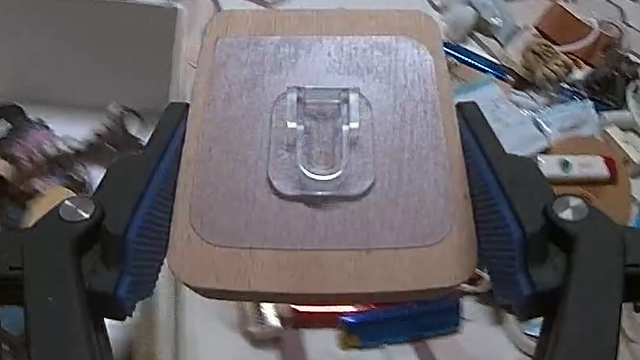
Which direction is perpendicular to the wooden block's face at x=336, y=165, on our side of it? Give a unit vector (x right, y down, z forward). x=0.02, y=-0.32, z=-0.95
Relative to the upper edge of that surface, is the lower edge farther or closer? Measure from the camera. Closer
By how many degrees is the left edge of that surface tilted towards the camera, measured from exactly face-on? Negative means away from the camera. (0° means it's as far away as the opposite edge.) 3
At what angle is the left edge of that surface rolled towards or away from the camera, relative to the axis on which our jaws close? 0°
